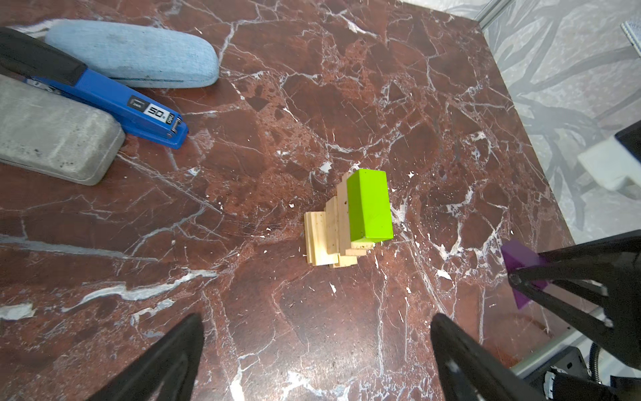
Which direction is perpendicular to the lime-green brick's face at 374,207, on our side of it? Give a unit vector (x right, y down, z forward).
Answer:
(0.32, -0.29, -0.90)
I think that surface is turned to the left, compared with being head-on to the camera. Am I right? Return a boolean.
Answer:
False
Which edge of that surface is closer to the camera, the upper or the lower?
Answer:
Lower
